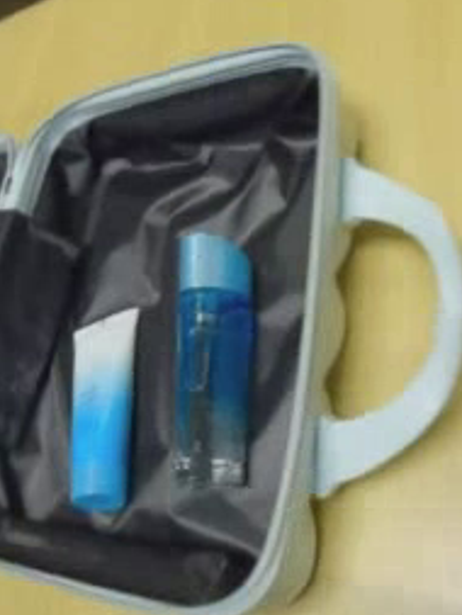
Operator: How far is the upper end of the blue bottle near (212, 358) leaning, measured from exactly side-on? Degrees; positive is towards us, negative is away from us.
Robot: -13
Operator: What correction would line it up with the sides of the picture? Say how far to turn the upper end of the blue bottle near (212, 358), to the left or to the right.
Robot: 0°
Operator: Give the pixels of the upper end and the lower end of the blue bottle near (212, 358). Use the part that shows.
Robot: (212, 232) and (212, 484)
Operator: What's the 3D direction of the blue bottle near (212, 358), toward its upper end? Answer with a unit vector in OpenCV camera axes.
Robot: [-0.01, -0.96, 0.29]
